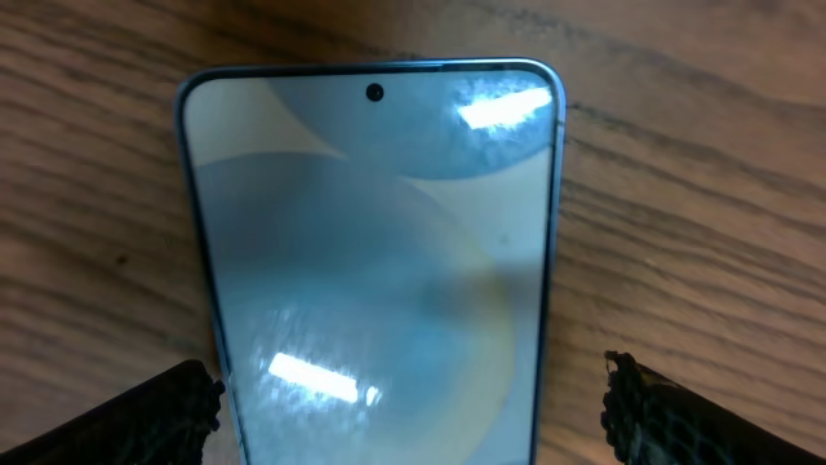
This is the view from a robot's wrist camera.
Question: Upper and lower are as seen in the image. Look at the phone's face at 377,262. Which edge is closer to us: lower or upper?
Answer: The upper edge.

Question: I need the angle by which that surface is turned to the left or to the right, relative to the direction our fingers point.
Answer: 6 degrees to the right.

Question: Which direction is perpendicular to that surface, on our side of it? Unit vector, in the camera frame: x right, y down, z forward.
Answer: (0.10, 0.29, -0.95)

